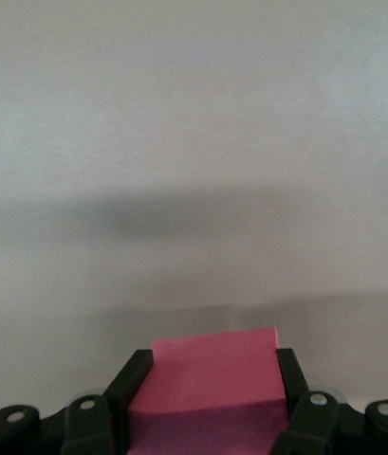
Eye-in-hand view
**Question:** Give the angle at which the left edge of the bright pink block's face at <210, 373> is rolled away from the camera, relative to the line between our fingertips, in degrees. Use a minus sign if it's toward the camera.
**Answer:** 5

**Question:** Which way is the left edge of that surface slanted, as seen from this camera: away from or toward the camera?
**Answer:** Away

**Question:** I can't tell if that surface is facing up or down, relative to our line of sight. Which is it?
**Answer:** Up

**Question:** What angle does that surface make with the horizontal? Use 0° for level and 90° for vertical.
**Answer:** 89 deg

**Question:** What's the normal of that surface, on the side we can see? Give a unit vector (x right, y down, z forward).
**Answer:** (-0.13, -0.97, -0.18)

